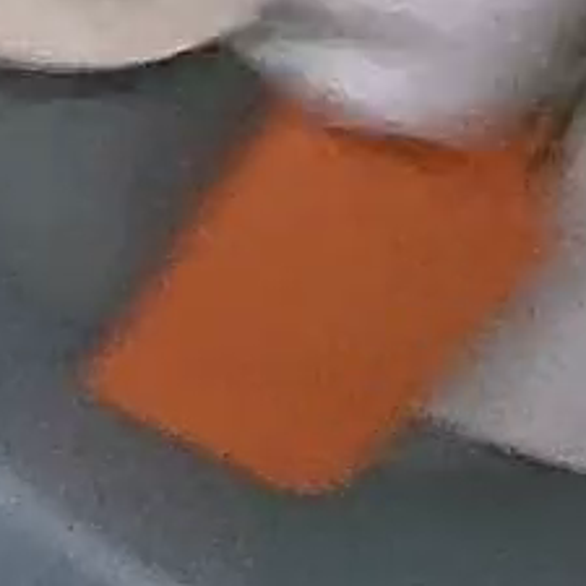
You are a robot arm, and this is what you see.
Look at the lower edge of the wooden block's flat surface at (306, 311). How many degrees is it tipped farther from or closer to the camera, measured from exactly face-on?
Farther by 31 degrees.
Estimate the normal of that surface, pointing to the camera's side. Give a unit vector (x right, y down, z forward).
x=-0.08, y=0.50, z=-0.86
